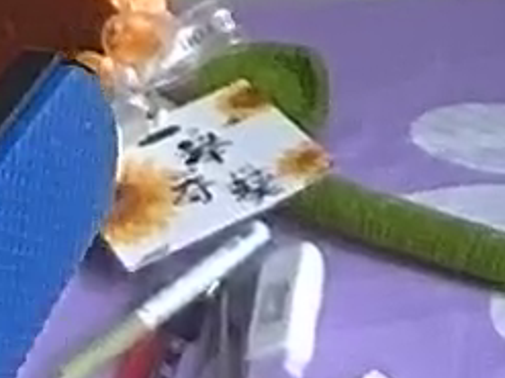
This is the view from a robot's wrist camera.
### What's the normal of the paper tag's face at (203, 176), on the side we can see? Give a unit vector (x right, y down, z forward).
x=-0.17, y=-0.74, z=-0.65

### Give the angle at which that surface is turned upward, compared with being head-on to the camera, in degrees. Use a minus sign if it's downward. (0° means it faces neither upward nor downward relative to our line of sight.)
50

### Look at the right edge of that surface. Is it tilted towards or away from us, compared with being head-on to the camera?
towards us

